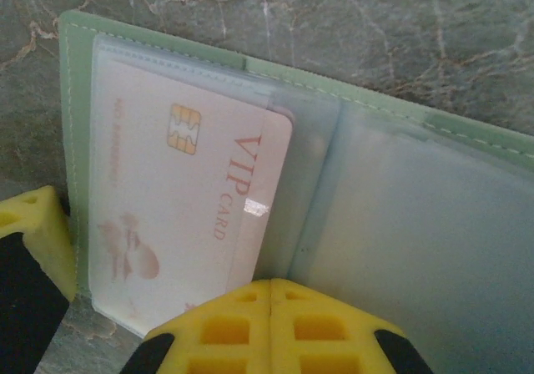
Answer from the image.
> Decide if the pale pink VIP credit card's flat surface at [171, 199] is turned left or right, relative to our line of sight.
left
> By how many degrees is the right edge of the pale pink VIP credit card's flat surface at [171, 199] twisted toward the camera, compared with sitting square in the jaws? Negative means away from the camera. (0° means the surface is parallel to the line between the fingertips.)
22
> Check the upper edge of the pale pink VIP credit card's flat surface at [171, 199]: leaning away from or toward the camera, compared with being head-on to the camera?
toward
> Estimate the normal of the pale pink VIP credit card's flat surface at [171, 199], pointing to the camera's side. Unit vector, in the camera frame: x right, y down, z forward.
x=-0.38, y=0.33, z=-0.86
